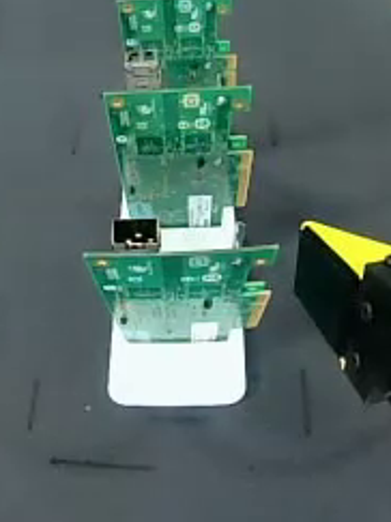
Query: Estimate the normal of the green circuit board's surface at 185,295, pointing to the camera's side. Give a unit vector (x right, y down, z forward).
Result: (0.02, 0.91, -0.42)
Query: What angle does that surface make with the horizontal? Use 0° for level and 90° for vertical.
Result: 89 degrees
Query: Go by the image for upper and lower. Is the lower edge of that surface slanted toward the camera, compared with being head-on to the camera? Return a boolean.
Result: False
